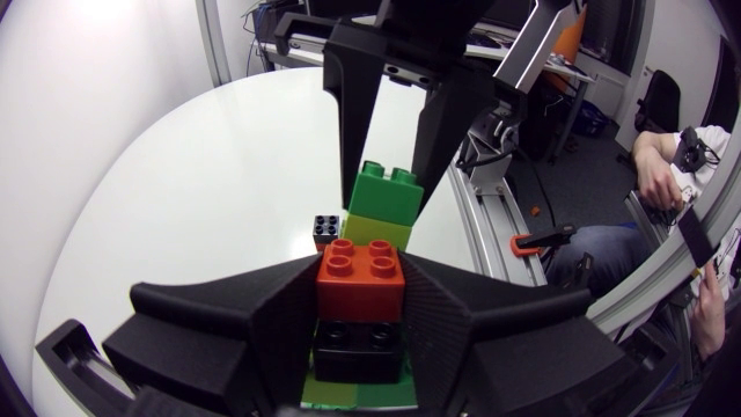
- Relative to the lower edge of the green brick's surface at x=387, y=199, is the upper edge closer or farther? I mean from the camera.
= Closer.
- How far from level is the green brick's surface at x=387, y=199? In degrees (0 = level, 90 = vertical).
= 55 degrees.
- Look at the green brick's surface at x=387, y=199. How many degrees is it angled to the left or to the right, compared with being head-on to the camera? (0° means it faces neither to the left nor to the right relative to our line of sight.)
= 8 degrees right.
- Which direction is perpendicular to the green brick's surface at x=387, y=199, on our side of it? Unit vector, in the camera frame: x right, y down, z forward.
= x=0.07, y=0.27, z=-0.96
